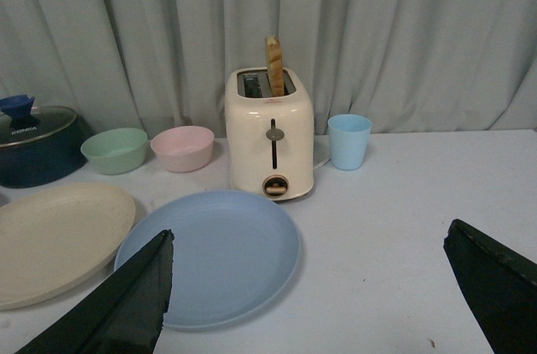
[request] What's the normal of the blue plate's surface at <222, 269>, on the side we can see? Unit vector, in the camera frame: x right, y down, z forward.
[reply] [-0.03, -0.83, -0.56]
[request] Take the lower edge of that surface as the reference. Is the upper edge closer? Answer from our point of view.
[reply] No
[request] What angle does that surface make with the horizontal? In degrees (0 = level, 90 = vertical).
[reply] 1 deg
